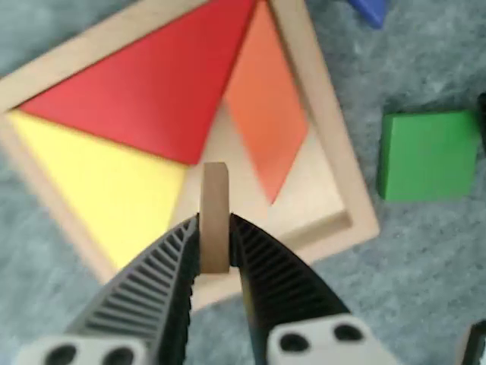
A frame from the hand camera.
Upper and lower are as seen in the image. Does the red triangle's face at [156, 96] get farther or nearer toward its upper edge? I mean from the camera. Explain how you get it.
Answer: Normal (right, down, forward): (0.01, 0.41, -0.91)
Result: nearer
